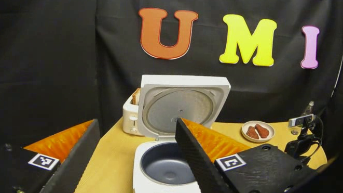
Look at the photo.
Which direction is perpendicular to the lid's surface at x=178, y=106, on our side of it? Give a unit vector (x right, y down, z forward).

x=0.15, y=0.70, z=-0.70

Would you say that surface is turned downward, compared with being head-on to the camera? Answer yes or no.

yes

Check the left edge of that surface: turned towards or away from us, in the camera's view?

towards us

